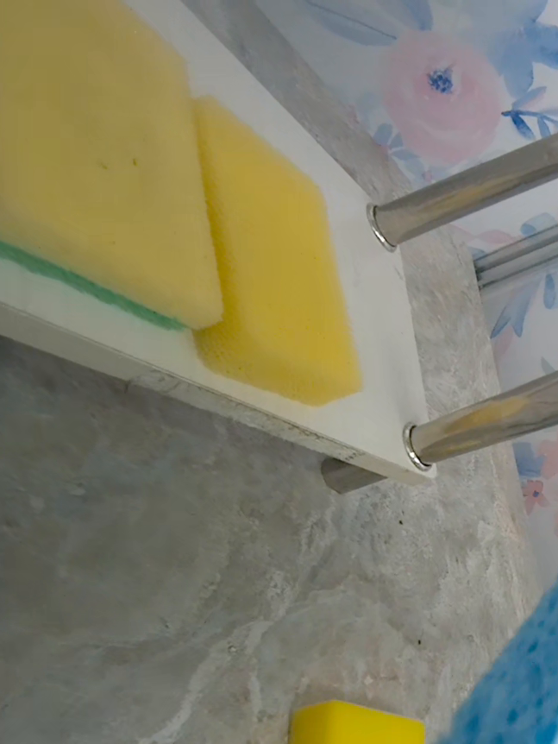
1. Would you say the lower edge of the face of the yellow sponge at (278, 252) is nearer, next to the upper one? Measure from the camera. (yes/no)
Yes.
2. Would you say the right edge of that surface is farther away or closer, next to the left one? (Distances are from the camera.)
Farther away.
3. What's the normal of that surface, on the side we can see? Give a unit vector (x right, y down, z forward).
(0.69, -0.37, -0.62)
